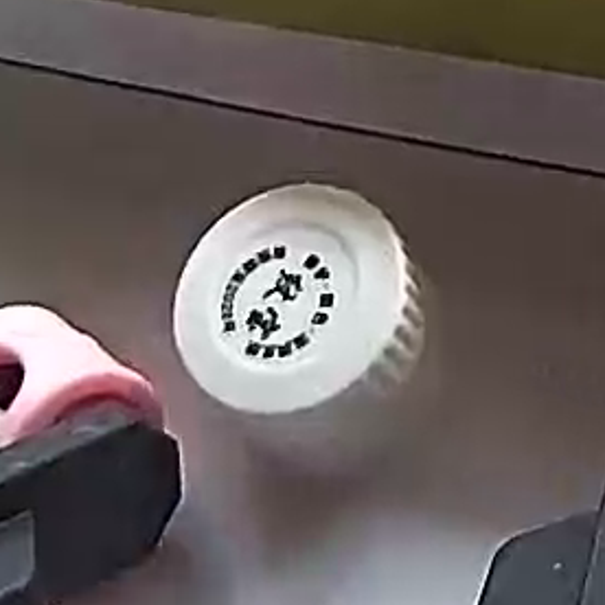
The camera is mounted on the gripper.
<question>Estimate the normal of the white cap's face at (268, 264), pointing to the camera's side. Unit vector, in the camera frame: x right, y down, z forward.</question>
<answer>(-0.39, -0.41, -0.83)</answer>
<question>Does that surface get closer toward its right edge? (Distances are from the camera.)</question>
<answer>Yes.</answer>
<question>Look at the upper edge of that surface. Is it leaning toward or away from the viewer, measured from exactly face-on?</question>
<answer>Away.</answer>
